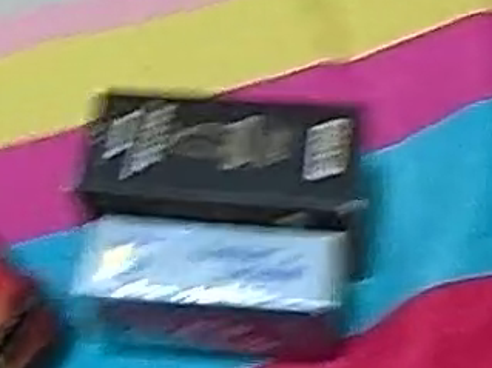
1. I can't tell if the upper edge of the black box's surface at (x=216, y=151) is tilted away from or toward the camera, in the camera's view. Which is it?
away from the camera
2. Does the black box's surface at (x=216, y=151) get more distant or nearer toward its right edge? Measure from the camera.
nearer
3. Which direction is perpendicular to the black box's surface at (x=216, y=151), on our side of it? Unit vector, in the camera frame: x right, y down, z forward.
[-0.10, -0.57, -0.82]
